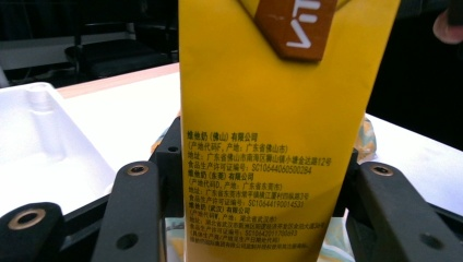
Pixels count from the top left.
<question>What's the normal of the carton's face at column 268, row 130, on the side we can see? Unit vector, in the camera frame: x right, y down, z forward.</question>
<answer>(-0.01, 0.39, -0.92)</answer>
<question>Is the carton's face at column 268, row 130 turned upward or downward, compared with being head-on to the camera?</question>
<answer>Down</answer>
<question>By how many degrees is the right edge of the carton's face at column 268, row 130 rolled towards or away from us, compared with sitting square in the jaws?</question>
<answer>1° towards</answer>
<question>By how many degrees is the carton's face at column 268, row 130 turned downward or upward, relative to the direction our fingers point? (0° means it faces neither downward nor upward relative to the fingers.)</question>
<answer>5° down</answer>
